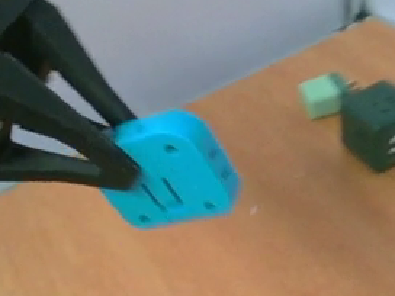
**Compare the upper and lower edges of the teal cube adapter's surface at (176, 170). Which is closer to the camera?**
the upper edge

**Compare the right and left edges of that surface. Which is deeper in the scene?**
the left edge

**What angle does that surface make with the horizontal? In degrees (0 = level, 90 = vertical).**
89 deg

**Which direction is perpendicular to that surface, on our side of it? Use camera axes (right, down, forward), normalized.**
(-0.26, 0.61, -0.75)

